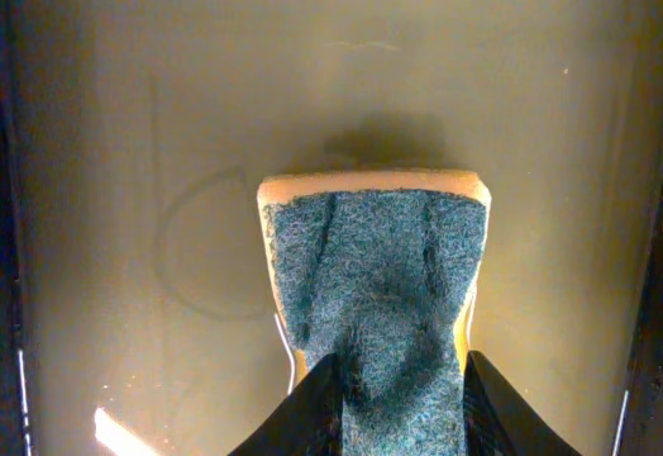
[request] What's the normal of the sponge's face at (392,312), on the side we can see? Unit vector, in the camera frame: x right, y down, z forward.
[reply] [-0.15, 0.10, -0.98]
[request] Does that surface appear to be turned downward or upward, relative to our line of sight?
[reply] downward
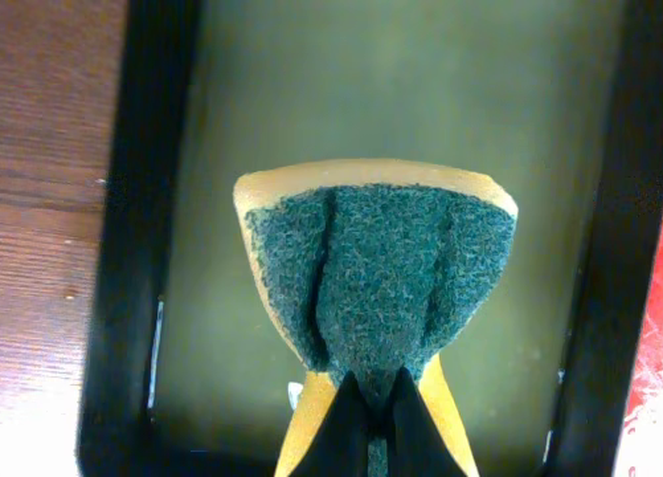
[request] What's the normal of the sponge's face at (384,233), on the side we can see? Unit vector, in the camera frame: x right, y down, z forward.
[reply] [0.01, 0.12, -0.99]
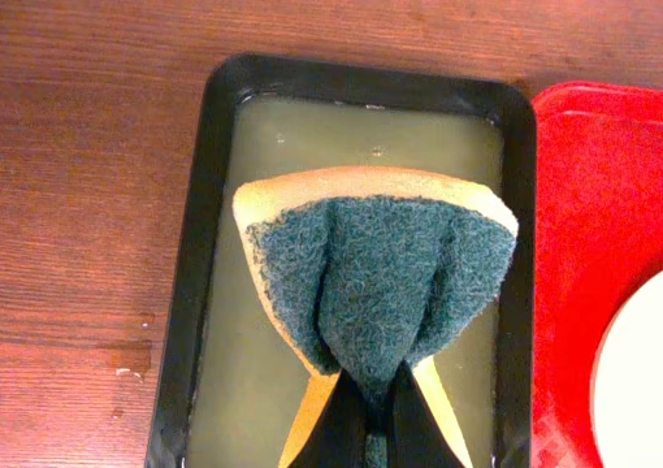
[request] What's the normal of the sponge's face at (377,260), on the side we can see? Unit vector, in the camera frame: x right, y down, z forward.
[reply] [-0.02, 0.29, -0.96]
